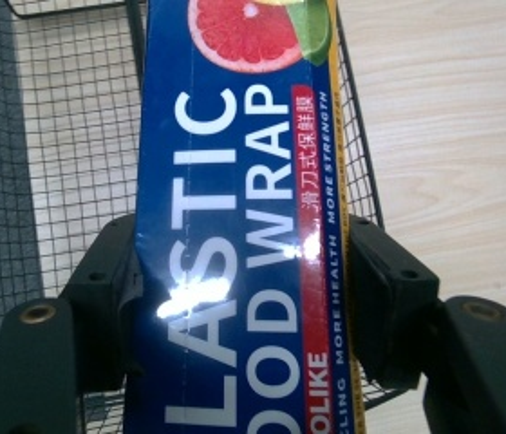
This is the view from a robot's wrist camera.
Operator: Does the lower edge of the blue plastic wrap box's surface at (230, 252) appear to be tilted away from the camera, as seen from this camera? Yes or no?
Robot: no
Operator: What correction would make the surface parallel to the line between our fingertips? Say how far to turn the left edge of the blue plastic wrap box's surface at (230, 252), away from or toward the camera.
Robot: turn it 7 degrees toward the camera
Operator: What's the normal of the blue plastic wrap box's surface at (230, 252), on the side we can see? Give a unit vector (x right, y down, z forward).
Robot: x=0.01, y=-0.24, z=-0.97
